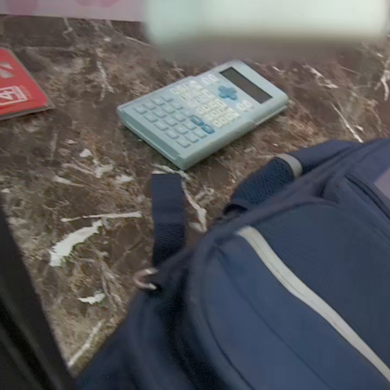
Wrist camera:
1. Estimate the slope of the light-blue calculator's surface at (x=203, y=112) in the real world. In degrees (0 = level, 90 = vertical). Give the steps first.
Normal (right, down, forward): x=0.02, y=-0.73, z=-0.68
Up: x=0.02, y=-0.72, z=-0.69
Result: 1 deg
